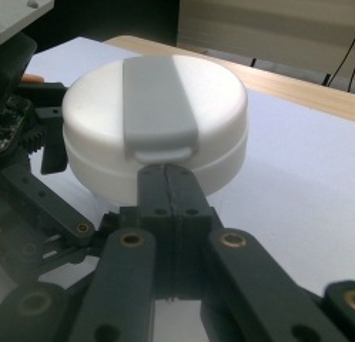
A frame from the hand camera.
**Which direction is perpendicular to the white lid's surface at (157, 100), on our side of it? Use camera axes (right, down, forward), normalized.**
[0.03, -0.73, -0.68]

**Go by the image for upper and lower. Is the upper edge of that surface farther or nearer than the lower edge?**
Farther

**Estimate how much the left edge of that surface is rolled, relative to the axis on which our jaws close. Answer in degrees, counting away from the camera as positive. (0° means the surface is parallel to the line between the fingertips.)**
4

